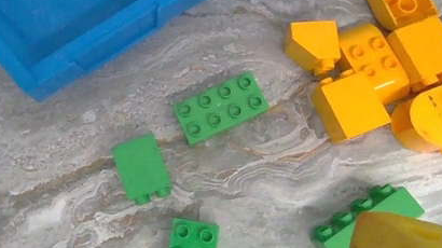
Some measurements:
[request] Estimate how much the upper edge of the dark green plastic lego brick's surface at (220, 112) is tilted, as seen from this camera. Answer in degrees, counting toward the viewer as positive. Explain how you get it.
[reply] Normal (right, down, forward): x=0.06, y=-0.18, z=-0.98
Result: -12
